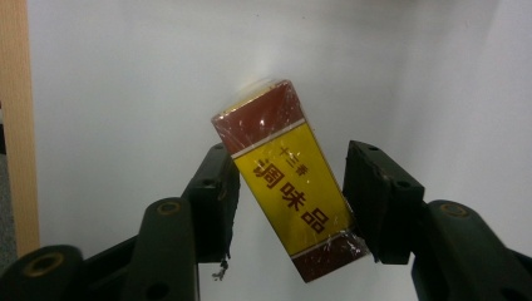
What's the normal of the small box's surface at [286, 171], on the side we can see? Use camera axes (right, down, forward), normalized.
(0.05, 0.25, -0.97)
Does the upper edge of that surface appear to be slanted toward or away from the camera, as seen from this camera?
toward
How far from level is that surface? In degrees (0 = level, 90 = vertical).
1°
